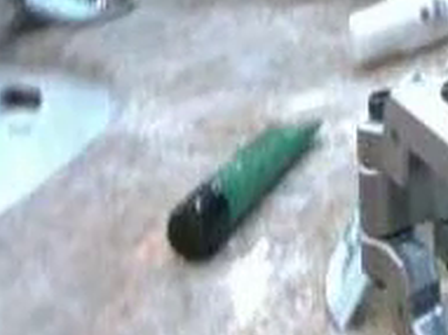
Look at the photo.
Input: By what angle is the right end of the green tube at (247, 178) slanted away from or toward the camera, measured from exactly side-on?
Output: 47 degrees away
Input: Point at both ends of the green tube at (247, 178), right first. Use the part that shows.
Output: (314, 116) and (172, 247)
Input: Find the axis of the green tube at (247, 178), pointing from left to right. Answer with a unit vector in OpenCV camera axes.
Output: [0.58, -0.39, 0.72]
